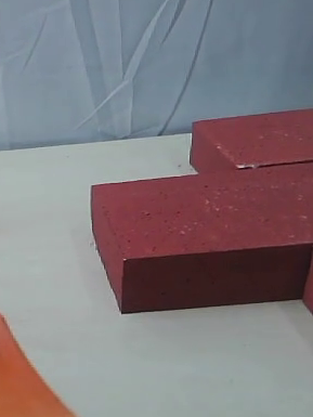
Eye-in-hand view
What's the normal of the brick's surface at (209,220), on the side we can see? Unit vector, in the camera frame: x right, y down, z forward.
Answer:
[0.05, -0.86, -0.50]
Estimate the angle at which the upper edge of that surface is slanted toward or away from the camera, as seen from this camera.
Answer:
59° away from the camera
